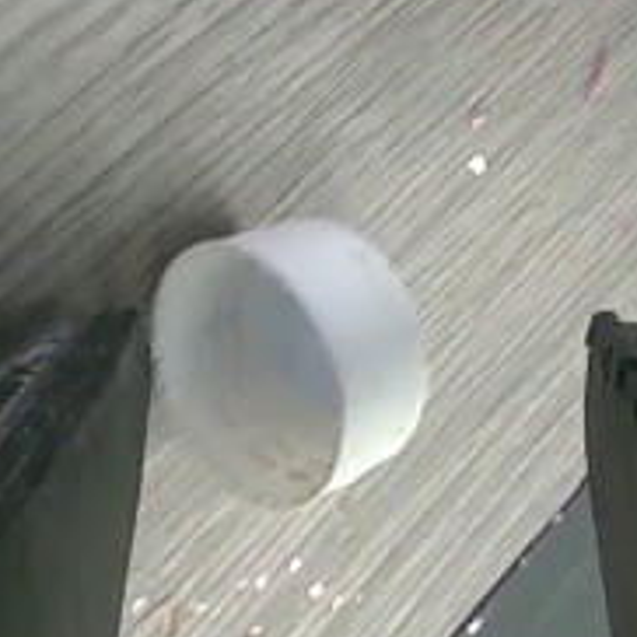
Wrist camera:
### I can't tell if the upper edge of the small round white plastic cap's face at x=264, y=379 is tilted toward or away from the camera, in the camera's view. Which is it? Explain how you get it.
Normal (right, down, forward): (-0.66, 0.33, -0.68)
Result: toward the camera

